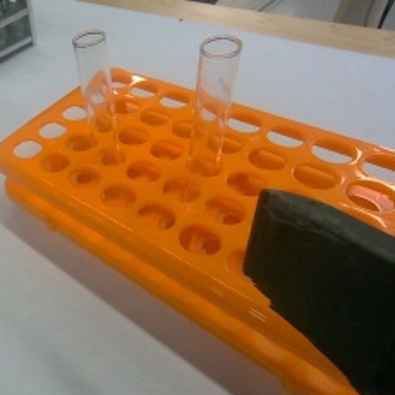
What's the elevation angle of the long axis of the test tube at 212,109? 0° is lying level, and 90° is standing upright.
82 degrees
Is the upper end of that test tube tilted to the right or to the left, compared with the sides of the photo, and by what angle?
right by 7 degrees
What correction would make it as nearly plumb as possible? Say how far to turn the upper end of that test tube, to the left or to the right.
turn it right by 4 degrees
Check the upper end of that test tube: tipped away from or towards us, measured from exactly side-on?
towards
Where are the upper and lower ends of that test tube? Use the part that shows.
221,37 and 203,176
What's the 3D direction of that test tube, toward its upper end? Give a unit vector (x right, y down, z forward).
x=0.07, y=-0.61, z=-0.79
